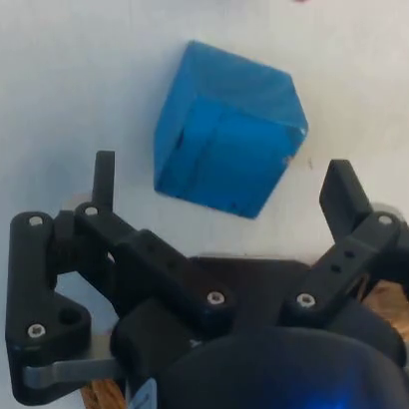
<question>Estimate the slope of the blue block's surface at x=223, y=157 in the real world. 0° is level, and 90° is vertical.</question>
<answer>5 degrees</answer>
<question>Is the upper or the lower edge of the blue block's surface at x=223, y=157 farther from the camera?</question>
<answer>lower</answer>
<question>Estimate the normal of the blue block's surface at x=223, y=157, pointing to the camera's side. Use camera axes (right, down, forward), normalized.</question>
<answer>[-0.05, 0.63, -0.78]</answer>
